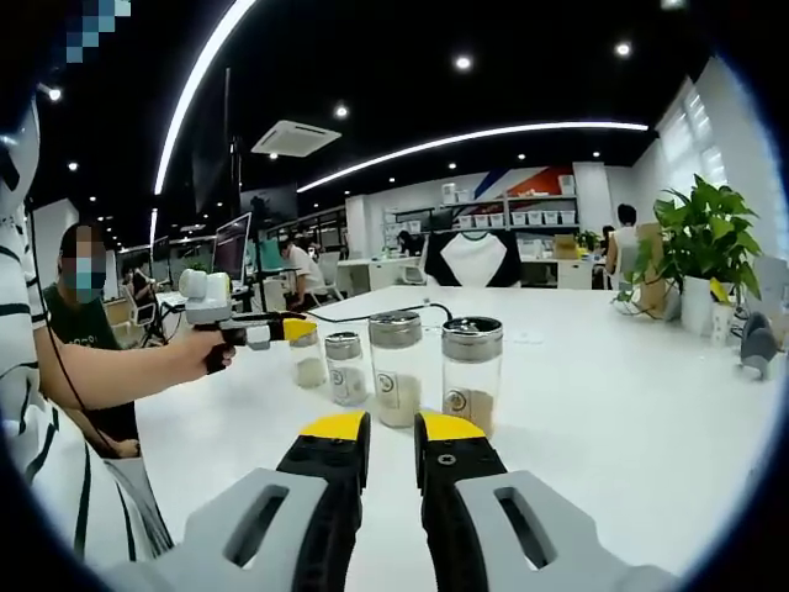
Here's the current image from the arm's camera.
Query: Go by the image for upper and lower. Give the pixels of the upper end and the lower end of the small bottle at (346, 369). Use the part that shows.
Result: (342, 332) and (352, 405)
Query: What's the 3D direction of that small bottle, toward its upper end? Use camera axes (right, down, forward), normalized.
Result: [-0.07, -0.98, -0.16]
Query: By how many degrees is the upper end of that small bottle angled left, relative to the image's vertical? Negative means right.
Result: 8
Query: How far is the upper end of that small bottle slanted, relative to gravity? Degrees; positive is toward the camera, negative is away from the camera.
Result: -1
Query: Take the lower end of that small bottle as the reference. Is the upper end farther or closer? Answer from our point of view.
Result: closer
